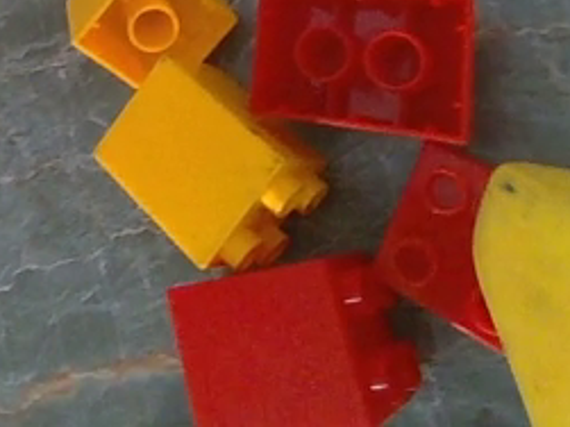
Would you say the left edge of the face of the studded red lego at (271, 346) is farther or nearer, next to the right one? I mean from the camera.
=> Farther.
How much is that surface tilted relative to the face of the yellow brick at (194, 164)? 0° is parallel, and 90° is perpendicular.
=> 1°.
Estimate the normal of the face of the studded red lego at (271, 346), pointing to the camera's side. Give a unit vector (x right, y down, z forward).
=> [-0.34, 0.06, -0.94]
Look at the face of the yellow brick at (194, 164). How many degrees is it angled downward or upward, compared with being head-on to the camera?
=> 0°.
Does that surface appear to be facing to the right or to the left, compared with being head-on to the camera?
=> To the left.
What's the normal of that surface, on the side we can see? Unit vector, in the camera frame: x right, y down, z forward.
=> [-0.34, 0.05, -0.94]
